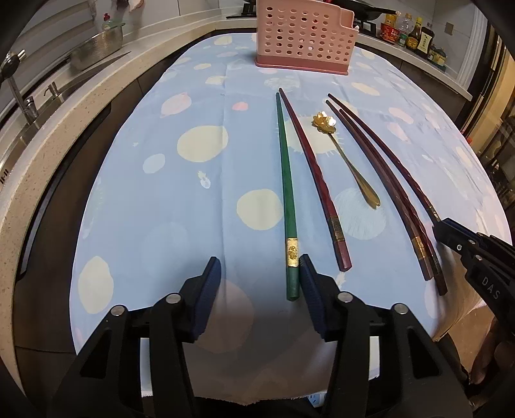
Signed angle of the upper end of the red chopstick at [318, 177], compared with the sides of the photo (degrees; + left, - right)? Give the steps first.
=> Ends: upper [279, 88]; lower [346, 270]
Result: 20
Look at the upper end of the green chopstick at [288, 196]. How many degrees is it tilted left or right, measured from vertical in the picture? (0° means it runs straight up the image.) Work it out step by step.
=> Ends: upper [277, 92]; lower [293, 300]
Result: Left by 4 degrees
